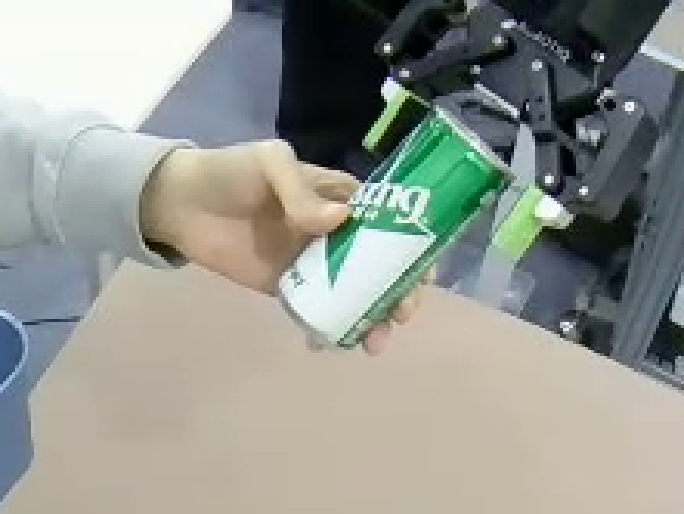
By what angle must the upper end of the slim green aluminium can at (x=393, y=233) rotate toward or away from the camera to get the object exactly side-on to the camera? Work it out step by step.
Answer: Ends: upper (x=479, y=139); lower (x=306, y=328)
Axis, lower to upper (right, down, forward): x=0.66, y=-0.73, z=-0.17
Result: turn it 7° away from the camera
